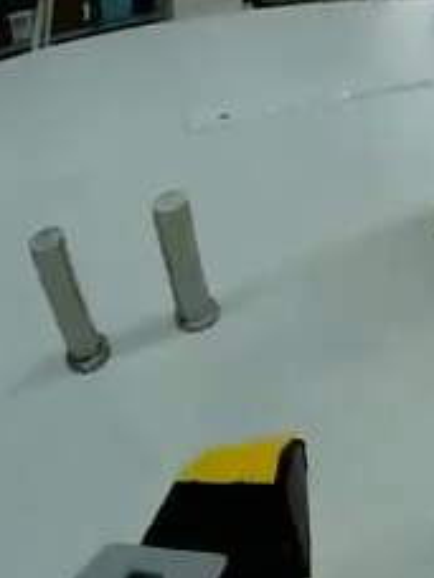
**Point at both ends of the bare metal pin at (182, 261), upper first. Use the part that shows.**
(167, 191) and (201, 330)

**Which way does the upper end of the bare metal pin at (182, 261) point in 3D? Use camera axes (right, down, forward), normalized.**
[-0.20, -0.79, -0.57]

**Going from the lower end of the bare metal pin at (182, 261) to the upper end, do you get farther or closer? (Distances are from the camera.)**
closer

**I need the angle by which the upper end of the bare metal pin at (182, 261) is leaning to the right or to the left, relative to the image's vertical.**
14 degrees left

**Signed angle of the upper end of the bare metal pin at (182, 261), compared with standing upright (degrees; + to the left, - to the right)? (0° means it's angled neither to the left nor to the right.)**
1

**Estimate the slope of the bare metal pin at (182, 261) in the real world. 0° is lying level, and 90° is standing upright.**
89 degrees

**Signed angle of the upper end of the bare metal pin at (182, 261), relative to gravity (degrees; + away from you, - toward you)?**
1

